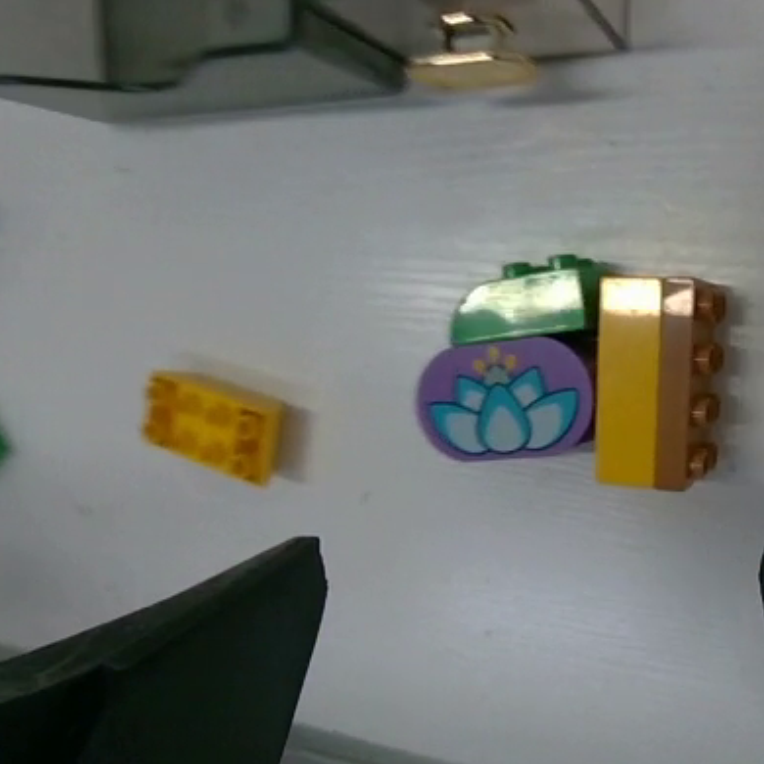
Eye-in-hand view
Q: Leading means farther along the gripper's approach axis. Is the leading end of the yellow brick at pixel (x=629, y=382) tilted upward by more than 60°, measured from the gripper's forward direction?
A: No.
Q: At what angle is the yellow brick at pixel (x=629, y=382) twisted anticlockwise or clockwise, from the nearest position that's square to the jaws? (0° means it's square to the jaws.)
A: Clockwise by 6°.
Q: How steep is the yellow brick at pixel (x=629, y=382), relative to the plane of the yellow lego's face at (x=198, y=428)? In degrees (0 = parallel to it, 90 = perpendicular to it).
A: 2°.
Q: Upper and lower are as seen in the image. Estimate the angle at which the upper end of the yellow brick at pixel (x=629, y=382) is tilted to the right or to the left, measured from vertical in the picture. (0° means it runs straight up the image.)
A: Right by 5°.
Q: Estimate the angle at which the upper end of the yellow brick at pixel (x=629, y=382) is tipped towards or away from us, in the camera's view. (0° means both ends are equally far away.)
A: Towards by 4°.
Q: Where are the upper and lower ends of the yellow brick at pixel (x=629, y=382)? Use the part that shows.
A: (x=638, y=278) and (x=620, y=484)
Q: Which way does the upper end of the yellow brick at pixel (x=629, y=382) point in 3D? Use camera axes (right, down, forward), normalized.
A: (0.04, -0.99, -0.09)
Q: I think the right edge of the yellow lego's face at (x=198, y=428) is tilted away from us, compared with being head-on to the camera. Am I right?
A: No.
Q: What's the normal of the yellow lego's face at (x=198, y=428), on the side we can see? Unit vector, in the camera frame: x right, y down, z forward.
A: (-0.55, 0.02, -0.83)
